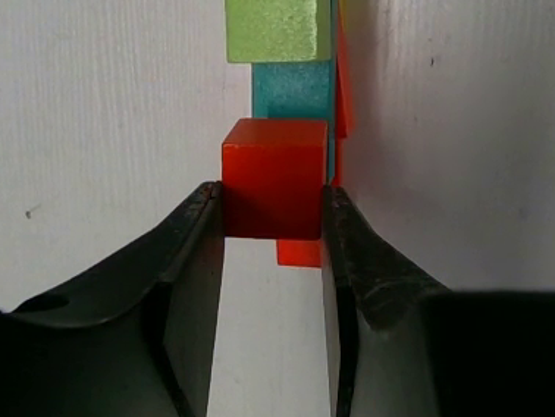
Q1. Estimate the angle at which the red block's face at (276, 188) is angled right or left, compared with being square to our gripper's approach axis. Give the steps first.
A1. Normal (right, down, forward): x=-0.12, y=0.37, z=-0.92
Fingers: x=0.02, y=-0.85, z=0.53
Result: 6 deg left

